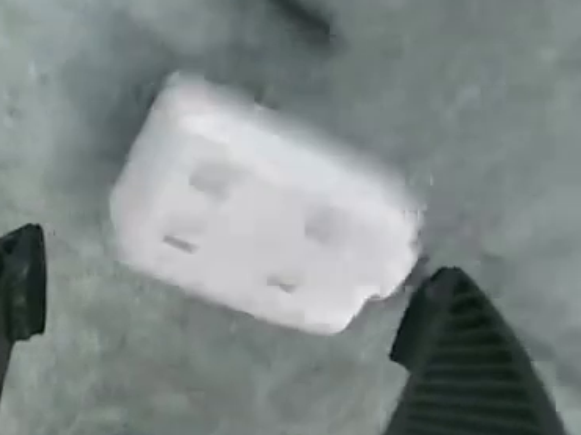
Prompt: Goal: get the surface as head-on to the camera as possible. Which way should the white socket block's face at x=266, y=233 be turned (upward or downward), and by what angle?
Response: turn it 28 deg upward

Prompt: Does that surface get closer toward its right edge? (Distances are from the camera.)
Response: no

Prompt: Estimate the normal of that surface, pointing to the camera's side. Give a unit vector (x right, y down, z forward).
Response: x=0.31, y=0.43, z=-0.85

